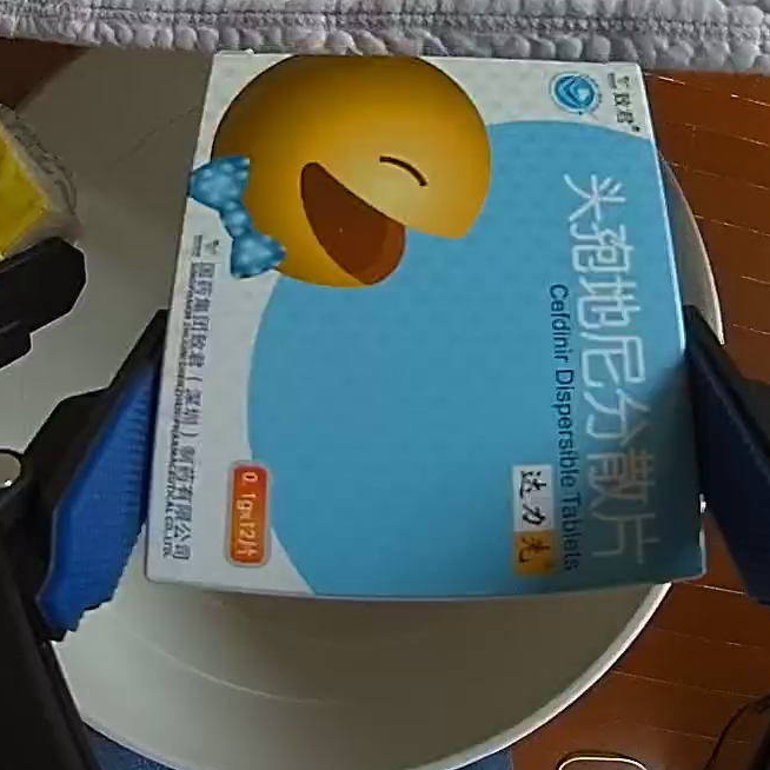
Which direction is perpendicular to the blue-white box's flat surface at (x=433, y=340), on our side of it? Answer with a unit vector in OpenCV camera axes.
[-0.01, -0.22, -0.98]
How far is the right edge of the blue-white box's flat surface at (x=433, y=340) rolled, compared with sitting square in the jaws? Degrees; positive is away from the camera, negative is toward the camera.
3
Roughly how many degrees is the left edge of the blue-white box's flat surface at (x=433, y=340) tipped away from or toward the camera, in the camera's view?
3 deg toward the camera
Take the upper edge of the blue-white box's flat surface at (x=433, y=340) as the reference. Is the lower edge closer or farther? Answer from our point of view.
Closer
